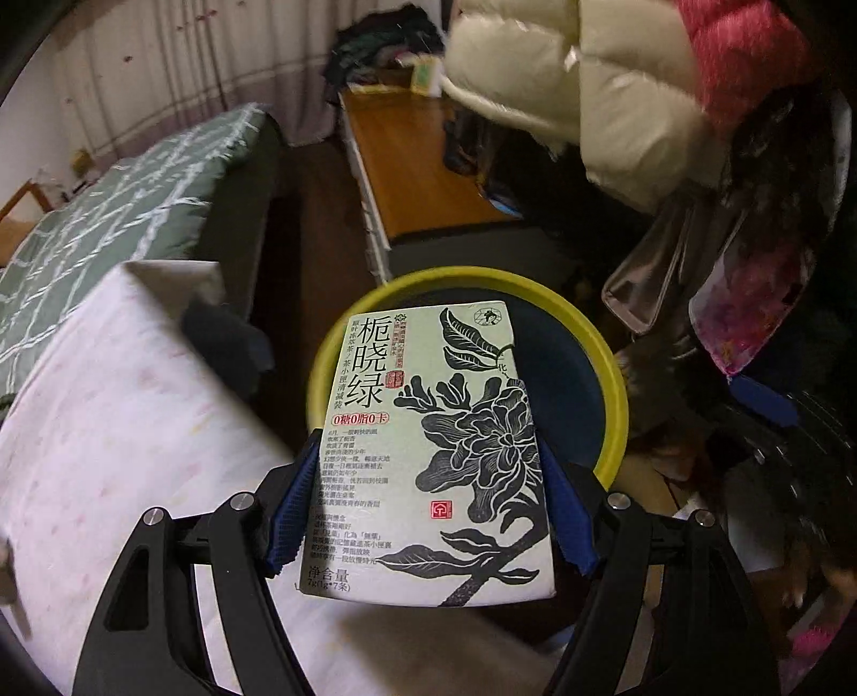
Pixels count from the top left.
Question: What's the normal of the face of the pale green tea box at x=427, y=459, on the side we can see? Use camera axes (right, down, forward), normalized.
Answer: x=-0.09, y=-0.62, z=-0.78

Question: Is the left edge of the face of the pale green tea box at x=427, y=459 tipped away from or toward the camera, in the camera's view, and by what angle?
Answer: 6° away

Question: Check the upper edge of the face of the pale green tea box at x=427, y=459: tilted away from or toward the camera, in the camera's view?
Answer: away

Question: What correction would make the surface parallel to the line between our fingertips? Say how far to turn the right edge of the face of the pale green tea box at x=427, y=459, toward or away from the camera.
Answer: turn it 7° away from the camera

